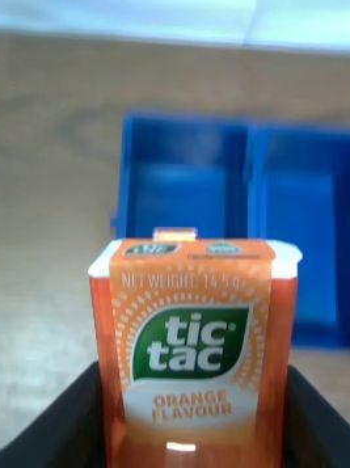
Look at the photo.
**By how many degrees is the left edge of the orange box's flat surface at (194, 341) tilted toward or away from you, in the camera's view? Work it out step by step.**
Normal (right, down, forward): x=-0.04, y=0.24, z=-0.97
Result: 0°

